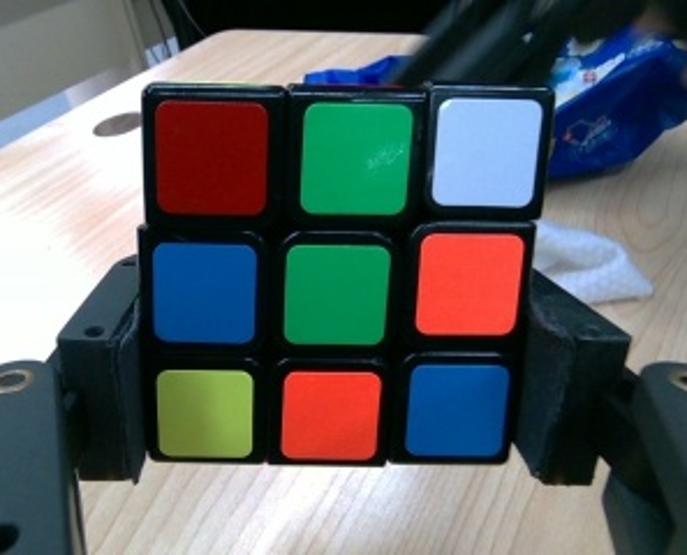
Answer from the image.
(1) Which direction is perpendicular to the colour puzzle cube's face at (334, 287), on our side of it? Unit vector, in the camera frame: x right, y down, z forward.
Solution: [0.13, 0.20, -0.97]
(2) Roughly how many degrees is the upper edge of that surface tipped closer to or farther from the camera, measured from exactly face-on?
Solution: 13 degrees closer.
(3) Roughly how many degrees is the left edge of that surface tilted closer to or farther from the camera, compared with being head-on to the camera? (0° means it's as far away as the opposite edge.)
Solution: 7 degrees closer.
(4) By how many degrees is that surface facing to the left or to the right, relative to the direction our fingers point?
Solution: 1 degree left.
